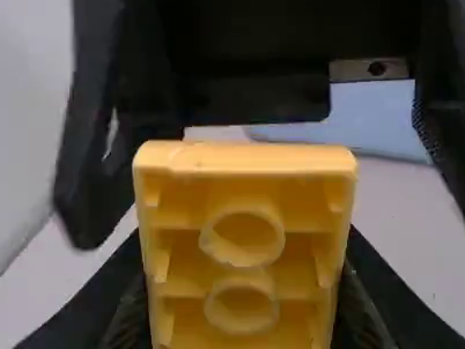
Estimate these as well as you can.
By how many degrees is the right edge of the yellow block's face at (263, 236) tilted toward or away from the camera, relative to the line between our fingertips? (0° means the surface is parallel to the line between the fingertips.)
0°
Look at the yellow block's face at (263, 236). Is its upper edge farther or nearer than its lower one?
Nearer
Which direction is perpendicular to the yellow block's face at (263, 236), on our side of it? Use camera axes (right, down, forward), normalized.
x=-0.01, y=0.56, z=-0.83
